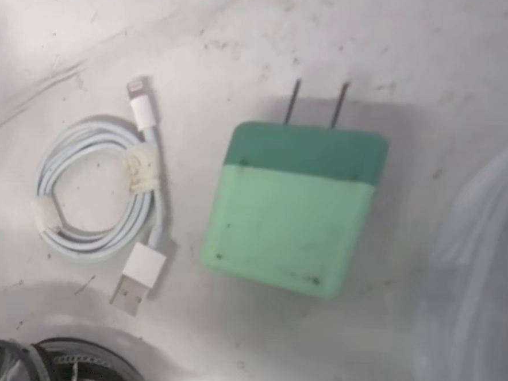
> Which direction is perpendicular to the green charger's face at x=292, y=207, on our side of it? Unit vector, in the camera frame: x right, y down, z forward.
x=-0.03, y=-0.16, z=-0.99
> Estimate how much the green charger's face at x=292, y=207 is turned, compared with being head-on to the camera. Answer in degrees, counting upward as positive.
7
